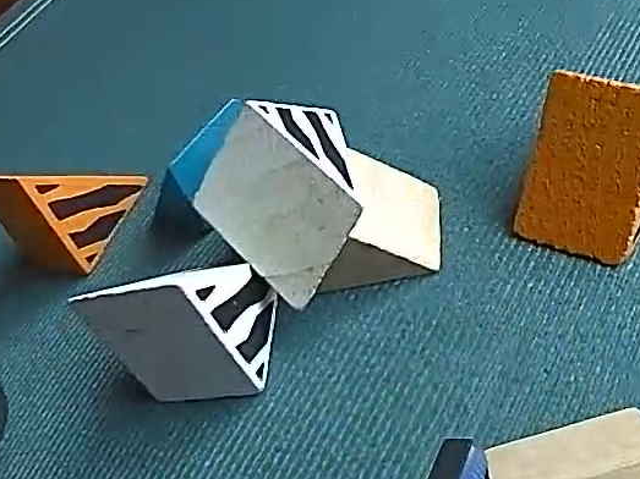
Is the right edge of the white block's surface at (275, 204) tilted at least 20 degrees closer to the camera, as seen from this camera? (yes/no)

Yes

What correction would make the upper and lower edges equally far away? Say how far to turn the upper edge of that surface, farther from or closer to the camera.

Turn it farther from the camera by 1 degree

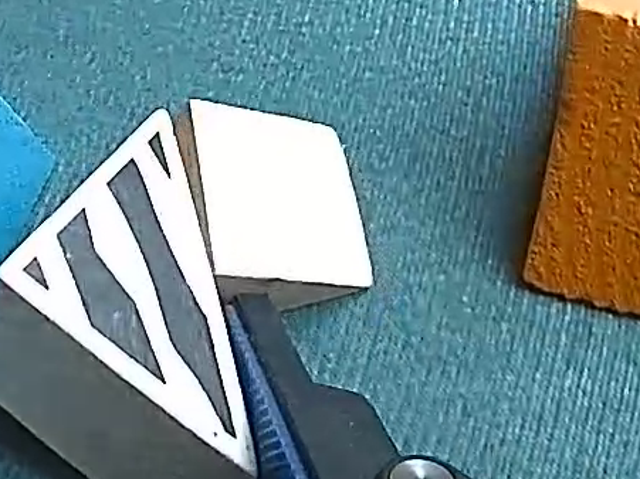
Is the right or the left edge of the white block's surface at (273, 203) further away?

Right

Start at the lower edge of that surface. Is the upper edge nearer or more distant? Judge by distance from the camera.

More distant

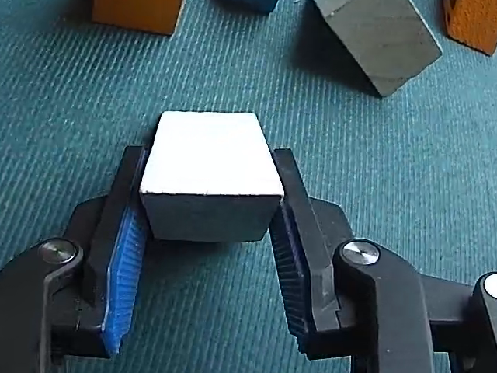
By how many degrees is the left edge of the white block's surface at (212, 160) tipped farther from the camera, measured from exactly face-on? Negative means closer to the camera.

-4

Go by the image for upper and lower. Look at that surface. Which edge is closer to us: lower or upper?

Lower

